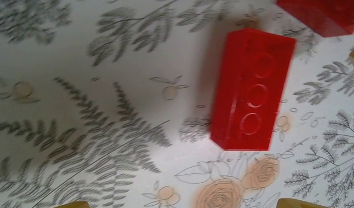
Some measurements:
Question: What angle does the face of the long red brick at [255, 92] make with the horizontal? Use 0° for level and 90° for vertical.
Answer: 3°

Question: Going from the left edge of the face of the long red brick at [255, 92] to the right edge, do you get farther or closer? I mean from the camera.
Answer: Farther

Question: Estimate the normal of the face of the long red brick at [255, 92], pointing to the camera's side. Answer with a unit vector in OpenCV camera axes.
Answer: [0.25, 0.17, -0.95]

